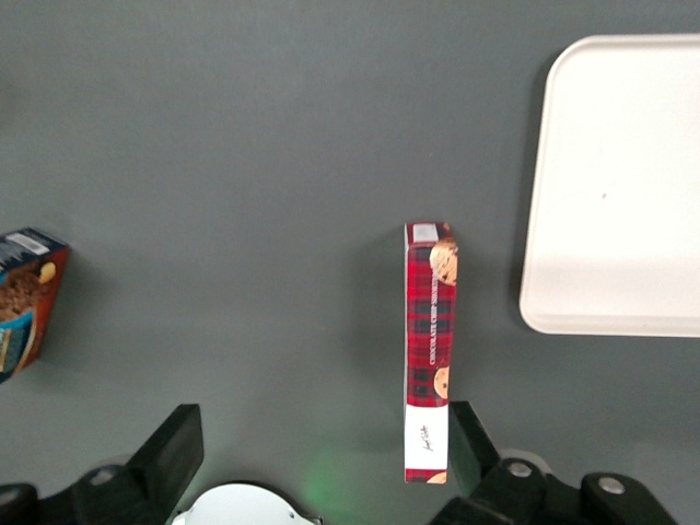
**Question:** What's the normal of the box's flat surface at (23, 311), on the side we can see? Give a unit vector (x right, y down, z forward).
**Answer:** x=0.88, y=0.46, z=0.04

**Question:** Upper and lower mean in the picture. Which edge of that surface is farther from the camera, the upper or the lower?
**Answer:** lower

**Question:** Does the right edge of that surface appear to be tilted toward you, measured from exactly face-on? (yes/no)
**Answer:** no

